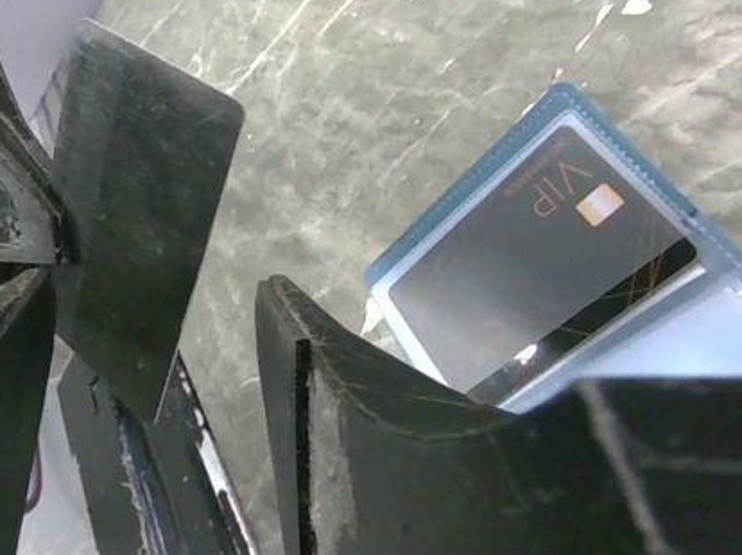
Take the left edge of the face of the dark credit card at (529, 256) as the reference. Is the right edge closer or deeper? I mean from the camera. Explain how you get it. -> Normal (right, down, forward): x=-0.67, y=-0.13, z=-0.73
Result: closer
